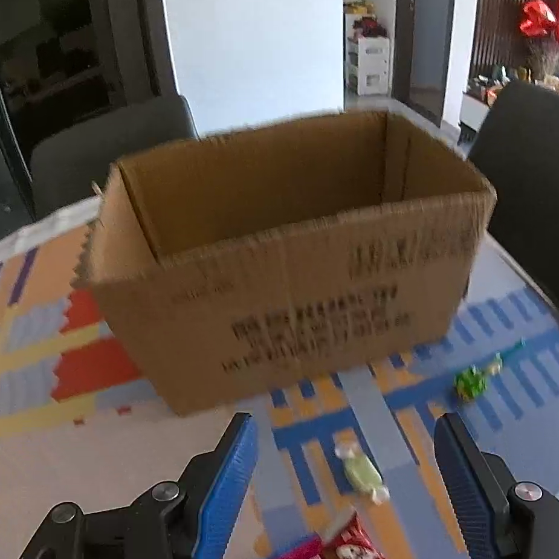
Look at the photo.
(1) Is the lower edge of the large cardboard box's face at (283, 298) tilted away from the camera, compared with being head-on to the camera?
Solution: yes
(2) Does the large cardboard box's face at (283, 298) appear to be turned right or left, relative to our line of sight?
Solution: right
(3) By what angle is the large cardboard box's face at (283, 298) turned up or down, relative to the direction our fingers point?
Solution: down by 38 deg
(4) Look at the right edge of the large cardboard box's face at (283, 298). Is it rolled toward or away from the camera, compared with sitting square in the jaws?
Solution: away
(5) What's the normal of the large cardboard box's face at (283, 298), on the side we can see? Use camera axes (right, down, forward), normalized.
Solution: x=0.22, y=0.69, z=-0.70
